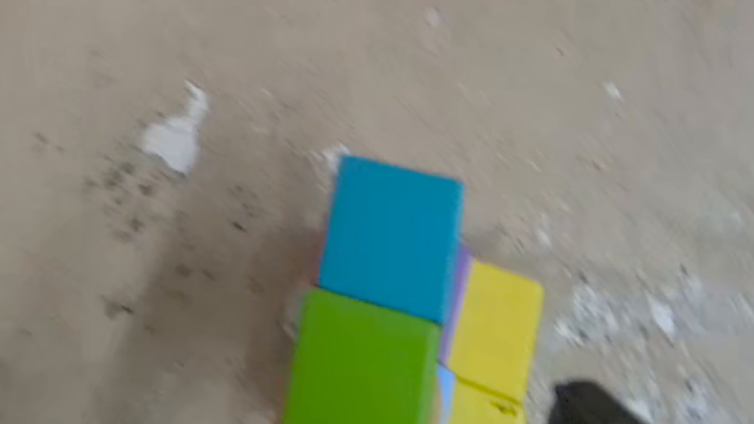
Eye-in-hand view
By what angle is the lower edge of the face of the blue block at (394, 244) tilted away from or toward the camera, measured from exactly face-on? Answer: 12 degrees toward the camera
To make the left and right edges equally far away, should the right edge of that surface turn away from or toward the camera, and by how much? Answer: 0 degrees
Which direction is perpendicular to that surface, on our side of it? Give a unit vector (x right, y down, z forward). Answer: [-0.02, -0.24, -0.97]
